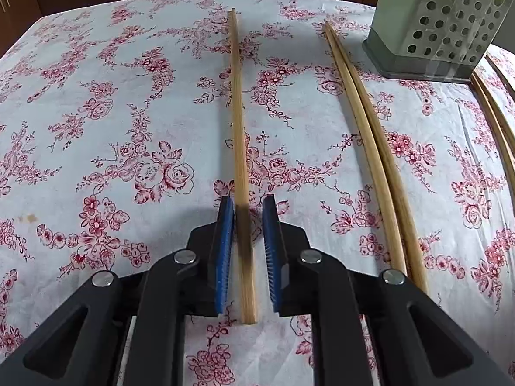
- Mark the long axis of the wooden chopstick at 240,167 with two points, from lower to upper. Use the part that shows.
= 249,324 and 233,8
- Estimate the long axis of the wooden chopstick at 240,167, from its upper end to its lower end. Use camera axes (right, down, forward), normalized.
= x=0.08, y=0.89, z=-0.45
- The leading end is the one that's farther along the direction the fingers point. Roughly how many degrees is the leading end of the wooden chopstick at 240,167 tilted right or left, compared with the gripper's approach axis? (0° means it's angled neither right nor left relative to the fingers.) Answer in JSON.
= {"direction": "left", "degrees": 4}
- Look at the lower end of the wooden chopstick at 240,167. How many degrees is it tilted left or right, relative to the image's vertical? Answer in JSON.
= {"direction": "right", "degrees": 3}
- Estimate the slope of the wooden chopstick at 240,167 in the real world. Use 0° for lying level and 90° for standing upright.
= 0°
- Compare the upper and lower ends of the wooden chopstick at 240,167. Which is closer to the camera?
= The lower end
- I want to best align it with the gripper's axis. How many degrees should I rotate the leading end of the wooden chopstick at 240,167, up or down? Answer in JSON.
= {"turn": "down", "degrees": 36}
